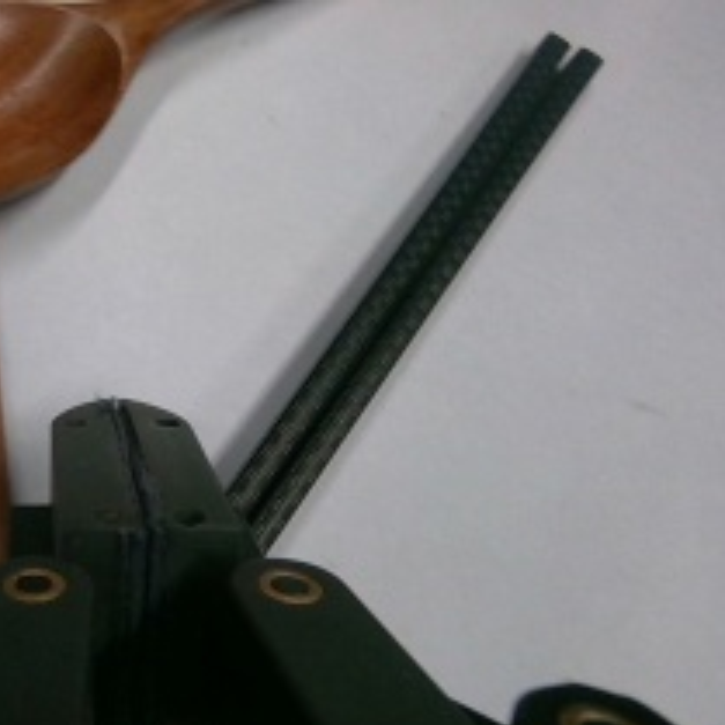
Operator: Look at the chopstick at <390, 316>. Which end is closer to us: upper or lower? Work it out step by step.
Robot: Ends: upper <575, 44>; lower <241, 533>
Axis, lower to upper (right, down, forward): x=0.42, y=-0.67, z=0.61
Result: Lower
